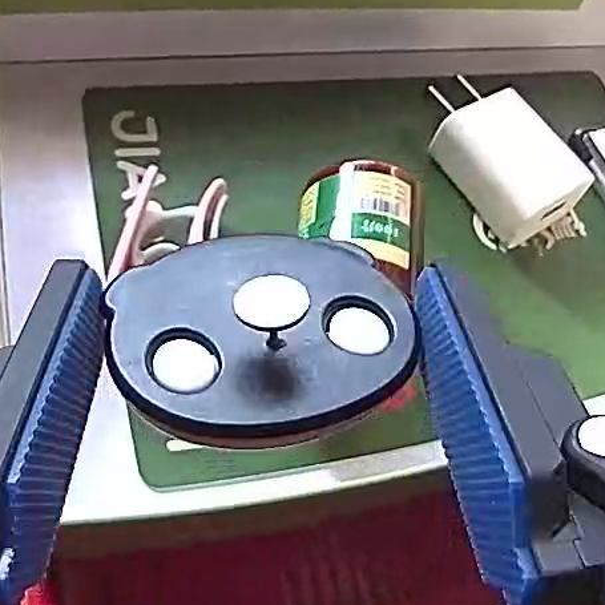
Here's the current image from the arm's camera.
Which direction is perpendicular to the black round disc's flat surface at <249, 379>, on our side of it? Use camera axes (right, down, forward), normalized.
x=0.02, y=-0.54, z=-0.84
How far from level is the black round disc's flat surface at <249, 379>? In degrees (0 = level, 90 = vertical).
14°
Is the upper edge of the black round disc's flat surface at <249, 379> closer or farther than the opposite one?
farther
